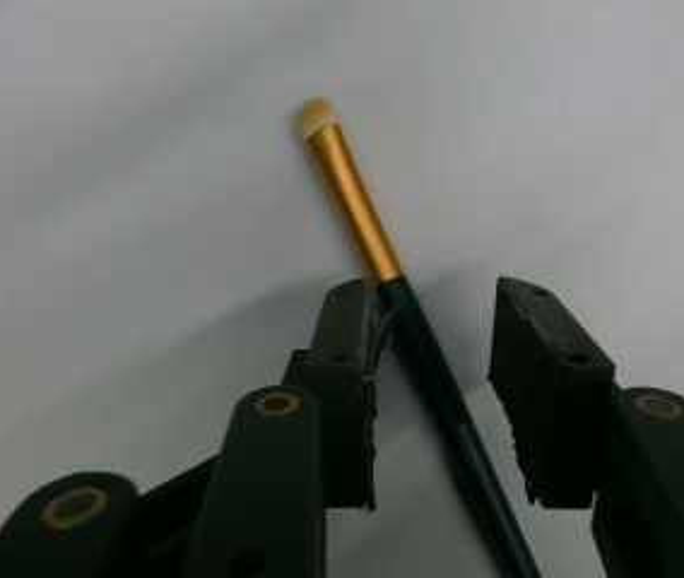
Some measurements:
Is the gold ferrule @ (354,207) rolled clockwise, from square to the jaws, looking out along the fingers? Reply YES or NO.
NO

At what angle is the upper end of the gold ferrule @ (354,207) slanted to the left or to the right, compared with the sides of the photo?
to the left by 24°

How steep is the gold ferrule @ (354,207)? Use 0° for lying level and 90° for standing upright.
2°

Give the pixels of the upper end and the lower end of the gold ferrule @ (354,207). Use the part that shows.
(320,129) and (387,281)

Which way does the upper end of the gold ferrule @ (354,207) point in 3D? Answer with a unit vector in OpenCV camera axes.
(-0.40, -0.91, 0.03)

